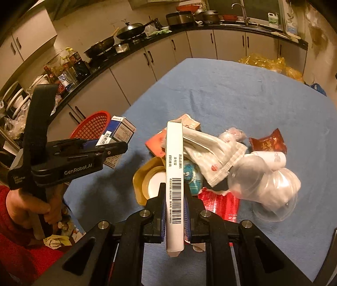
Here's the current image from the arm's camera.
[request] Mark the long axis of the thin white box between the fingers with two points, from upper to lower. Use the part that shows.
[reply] (174, 120) and (174, 256)
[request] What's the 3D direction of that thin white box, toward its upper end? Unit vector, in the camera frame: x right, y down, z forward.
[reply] [0.01, -0.92, 0.38]
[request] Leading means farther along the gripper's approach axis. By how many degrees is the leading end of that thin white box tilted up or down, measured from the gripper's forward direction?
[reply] 56° up
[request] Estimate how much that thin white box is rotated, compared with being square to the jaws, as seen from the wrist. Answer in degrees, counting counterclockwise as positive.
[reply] 0
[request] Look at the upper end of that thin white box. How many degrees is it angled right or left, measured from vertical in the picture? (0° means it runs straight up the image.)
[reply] 0°
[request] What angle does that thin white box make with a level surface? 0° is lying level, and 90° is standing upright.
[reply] 14°
